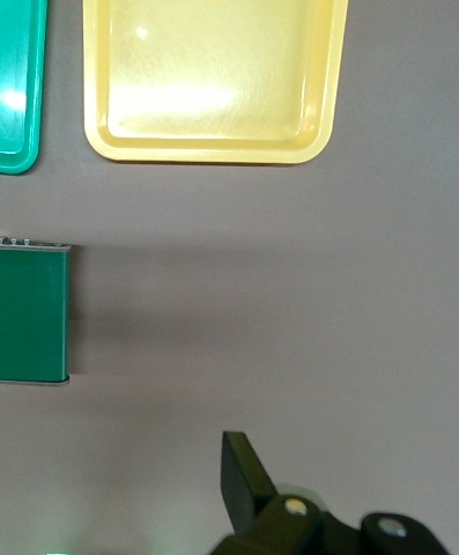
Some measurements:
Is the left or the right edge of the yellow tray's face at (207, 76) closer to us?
left
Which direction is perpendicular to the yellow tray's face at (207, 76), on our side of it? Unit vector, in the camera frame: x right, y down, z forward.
(0.20, 0.25, -0.95)
